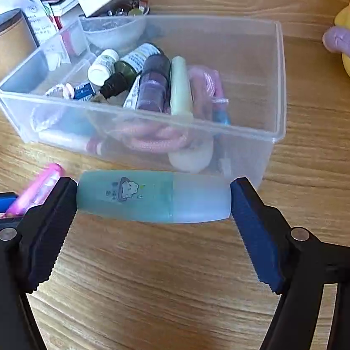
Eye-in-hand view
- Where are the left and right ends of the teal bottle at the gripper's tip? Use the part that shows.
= (77, 192) and (231, 199)
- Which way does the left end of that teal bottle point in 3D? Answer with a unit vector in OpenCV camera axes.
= x=-1.00, y=-0.03, z=-0.08
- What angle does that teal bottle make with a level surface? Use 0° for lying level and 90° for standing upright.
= 11°
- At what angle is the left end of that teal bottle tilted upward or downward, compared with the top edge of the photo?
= 2° up
